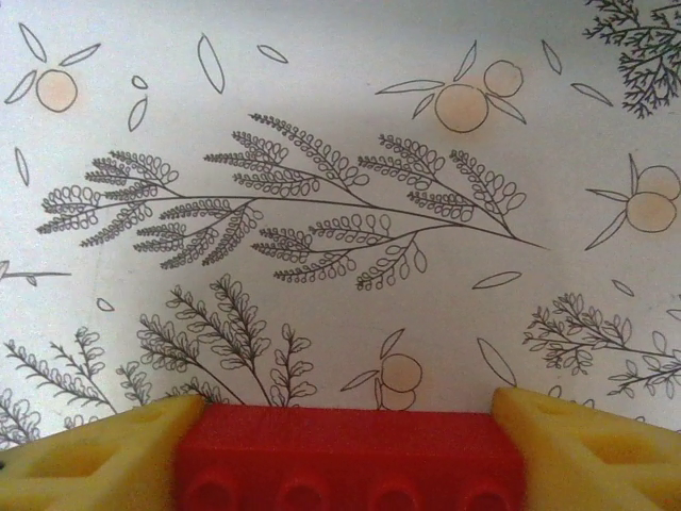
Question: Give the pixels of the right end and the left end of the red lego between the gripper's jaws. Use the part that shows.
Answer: <523, 463> and <177, 451>

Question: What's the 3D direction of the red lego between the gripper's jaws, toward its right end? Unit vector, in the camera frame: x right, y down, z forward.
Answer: (1.00, 0.03, -0.02)

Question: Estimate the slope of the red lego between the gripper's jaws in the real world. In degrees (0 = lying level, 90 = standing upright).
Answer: 0 deg.

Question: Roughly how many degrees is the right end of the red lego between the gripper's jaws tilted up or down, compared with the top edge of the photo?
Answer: Down by 2 deg.

